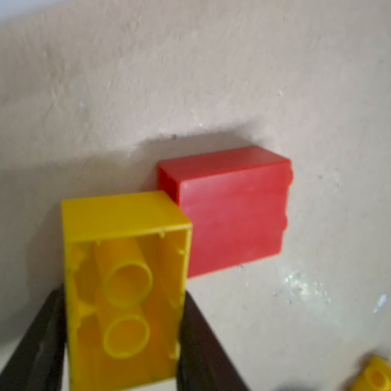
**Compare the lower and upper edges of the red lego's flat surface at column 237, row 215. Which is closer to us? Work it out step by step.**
Normal (right, down, forward): x=0.45, y=0.41, z=-0.79
Result: the upper edge

